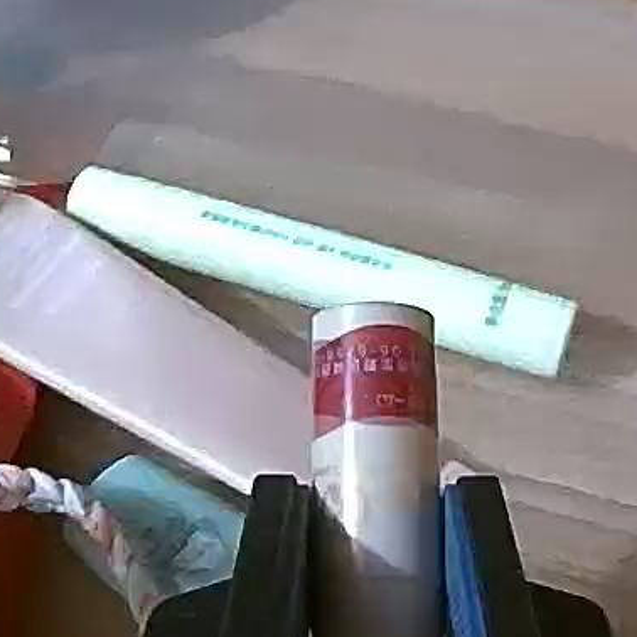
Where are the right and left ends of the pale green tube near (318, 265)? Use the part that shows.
(570, 334) and (67, 195)
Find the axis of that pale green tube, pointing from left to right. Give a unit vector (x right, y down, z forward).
[0.93, 0.27, -0.27]
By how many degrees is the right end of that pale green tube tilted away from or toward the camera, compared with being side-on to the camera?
17° toward
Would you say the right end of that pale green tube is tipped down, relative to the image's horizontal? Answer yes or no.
Yes
